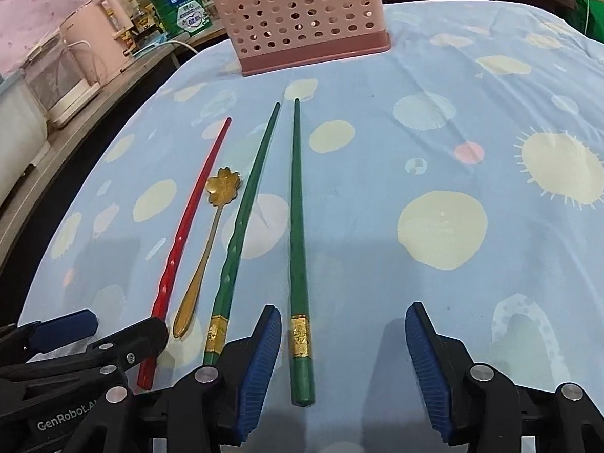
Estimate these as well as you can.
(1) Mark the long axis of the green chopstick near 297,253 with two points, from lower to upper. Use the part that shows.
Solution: 305,406 and 297,99
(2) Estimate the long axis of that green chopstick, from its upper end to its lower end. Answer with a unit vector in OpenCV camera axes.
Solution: [0.02, 0.75, -0.66]
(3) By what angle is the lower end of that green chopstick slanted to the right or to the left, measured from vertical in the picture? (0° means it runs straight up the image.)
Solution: 2° right
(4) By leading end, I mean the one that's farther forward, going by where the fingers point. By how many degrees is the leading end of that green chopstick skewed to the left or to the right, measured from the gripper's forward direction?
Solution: 8° left
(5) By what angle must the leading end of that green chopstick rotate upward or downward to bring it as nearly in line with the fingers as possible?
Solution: turn it 36° down
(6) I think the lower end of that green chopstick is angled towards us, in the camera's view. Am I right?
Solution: yes
